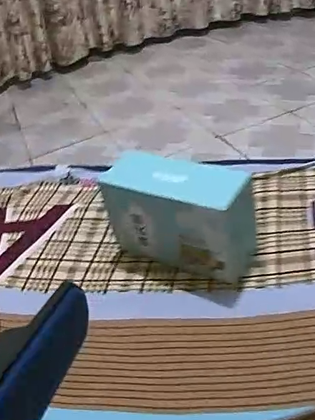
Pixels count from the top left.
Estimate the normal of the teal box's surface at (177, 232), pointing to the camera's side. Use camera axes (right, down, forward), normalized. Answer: (-0.55, 0.55, -0.63)
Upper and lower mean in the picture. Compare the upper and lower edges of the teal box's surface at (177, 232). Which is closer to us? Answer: upper
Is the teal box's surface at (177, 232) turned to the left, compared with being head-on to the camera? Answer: yes
